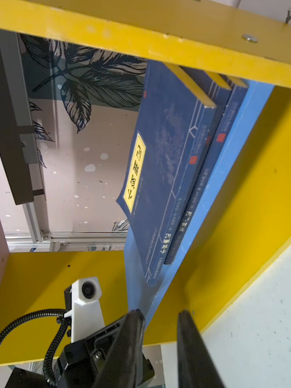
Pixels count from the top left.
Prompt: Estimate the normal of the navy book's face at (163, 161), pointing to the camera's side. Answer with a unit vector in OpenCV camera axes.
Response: x=-0.93, y=0.07, z=-0.35

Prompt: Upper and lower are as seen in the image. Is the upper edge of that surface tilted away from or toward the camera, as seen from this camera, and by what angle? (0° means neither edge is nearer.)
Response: 3° toward

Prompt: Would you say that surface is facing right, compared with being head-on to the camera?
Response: no

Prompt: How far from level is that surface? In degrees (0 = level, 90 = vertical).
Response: 10°

